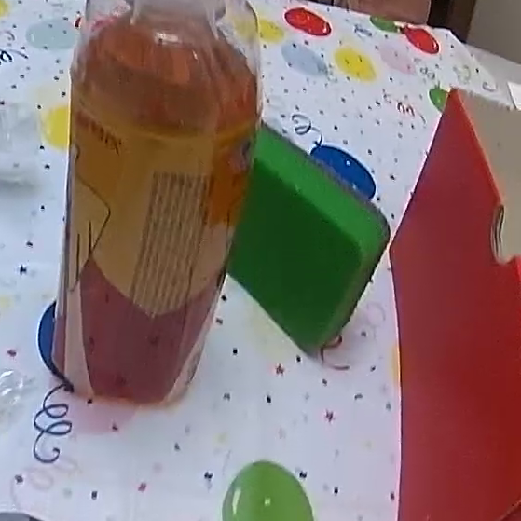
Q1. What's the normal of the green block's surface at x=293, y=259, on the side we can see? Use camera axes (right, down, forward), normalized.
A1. [-0.61, 0.38, -0.69]

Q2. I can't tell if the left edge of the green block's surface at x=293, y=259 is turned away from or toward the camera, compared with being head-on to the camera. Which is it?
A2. Away from the camera.

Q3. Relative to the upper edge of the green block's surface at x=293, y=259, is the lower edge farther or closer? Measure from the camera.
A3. Farther.

